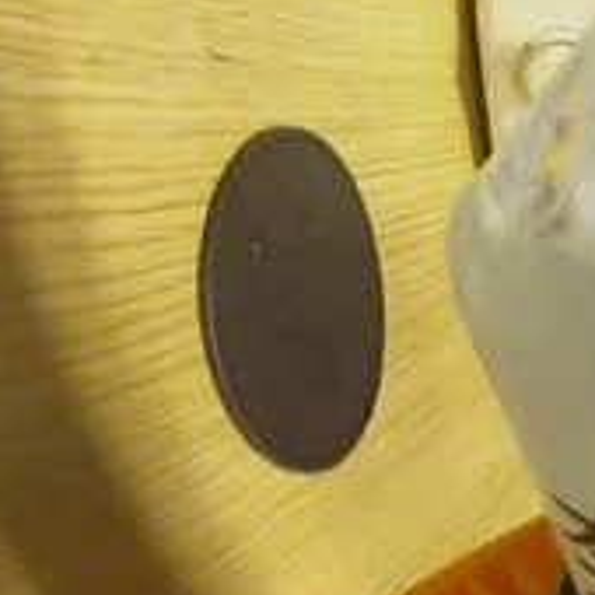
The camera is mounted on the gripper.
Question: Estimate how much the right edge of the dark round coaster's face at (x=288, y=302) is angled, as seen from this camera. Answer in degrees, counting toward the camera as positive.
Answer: -61

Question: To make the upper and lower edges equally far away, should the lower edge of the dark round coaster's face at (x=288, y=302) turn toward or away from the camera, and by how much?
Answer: turn it away from the camera by 3 degrees

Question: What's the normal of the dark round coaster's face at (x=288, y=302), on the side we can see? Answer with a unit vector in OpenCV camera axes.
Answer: (0.88, -0.03, -0.48)

